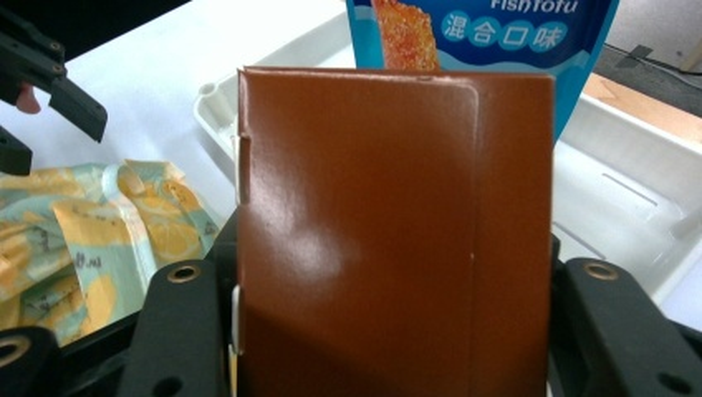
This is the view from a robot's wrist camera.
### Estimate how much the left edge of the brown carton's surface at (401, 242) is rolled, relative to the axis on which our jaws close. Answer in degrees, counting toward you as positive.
-4

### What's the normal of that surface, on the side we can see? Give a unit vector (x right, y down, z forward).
[-0.06, 0.05, -1.00]

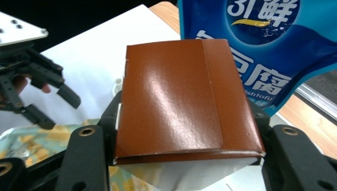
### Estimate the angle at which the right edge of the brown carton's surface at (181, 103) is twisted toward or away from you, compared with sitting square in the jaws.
2° toward me

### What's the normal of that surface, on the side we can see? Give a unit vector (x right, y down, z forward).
[-0.03, -0.53, -0.85]

